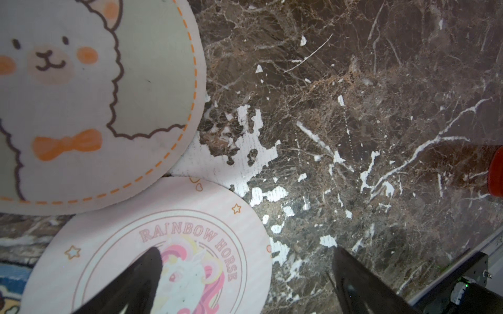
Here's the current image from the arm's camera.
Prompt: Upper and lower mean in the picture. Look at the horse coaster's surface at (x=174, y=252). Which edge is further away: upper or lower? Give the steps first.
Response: Normal (right, down, forward): x=0.36, y=0.11, z=-0.93
Result: The lower edge

